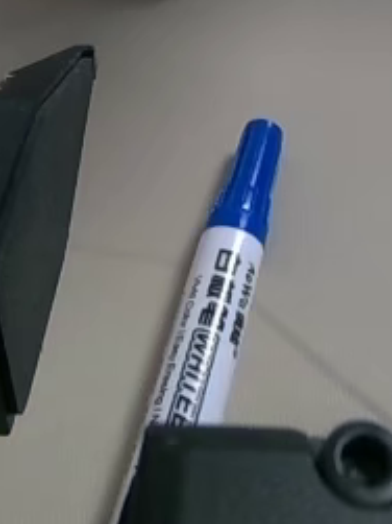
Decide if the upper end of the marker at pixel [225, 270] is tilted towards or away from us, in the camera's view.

Away

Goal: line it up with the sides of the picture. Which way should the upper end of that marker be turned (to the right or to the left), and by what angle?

Turn it 15° left

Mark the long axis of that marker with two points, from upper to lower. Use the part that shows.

[266, 120] and [179, 435]

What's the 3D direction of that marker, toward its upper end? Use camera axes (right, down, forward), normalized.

[0.25, -0.82, 0.51]

